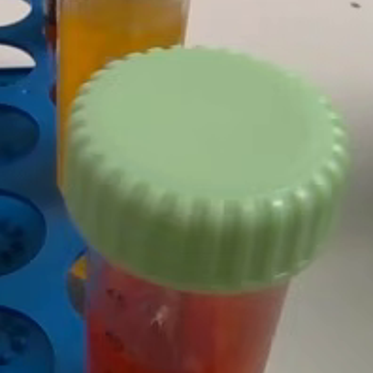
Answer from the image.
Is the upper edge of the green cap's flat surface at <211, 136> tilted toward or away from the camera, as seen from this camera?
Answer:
away
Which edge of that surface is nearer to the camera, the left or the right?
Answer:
left
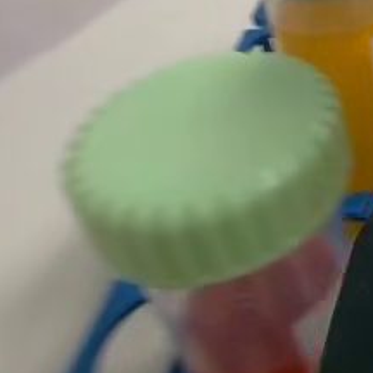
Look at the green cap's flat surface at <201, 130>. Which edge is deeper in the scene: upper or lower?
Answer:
upper
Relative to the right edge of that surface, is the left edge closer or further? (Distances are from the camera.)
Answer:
further
